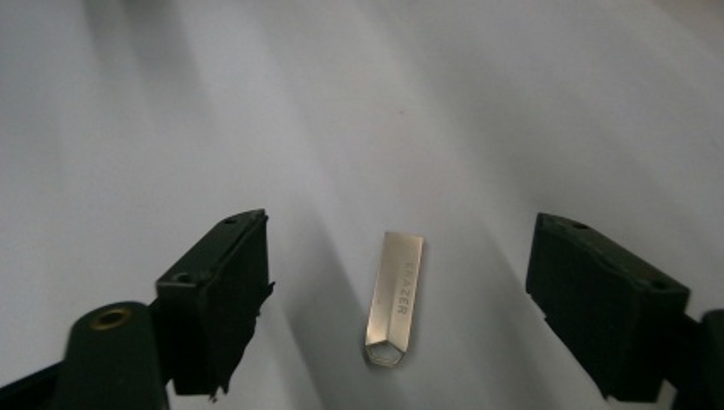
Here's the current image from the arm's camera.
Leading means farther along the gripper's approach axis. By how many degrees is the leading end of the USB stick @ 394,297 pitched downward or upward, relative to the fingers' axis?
Upward by 49°
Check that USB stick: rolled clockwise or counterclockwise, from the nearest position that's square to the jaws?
Clockwise
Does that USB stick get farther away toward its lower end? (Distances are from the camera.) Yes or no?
No
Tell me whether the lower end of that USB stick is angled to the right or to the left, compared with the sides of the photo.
To the left
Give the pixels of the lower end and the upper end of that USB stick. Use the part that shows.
383,366 and 404,232
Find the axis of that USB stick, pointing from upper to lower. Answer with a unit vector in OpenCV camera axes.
x=-0.19, y=0.90, z=-0.39
